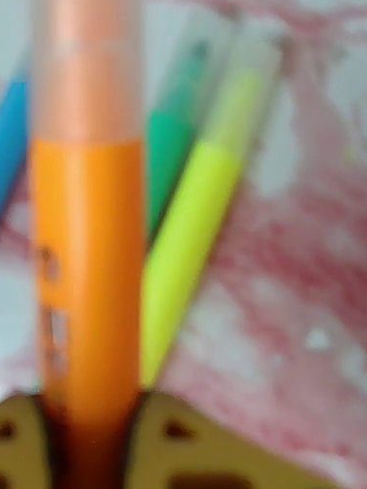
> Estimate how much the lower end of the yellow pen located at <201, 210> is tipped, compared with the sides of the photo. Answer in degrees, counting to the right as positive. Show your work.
Ends: lower <131, 379>; upper <265, 36>
Result: -21
